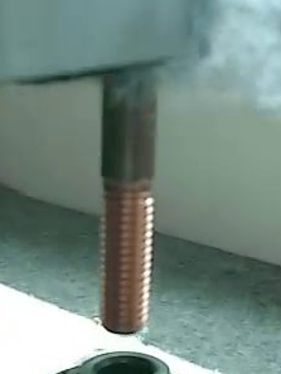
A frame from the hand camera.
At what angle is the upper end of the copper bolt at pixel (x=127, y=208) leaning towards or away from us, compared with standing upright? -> 4 deg away from us.
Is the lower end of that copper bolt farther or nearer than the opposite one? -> Farther.
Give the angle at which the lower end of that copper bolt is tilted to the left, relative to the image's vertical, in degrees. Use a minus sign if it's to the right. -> 2
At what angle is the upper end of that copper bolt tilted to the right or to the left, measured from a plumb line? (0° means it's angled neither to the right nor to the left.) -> 4 deg to the right.
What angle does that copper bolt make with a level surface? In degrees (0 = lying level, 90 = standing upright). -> 84 deg.
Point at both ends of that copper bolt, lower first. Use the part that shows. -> (x=122, y=332) and (x=133, y=76)
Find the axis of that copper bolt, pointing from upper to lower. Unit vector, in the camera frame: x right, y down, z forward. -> [-0.05, 0.97, 0.22]
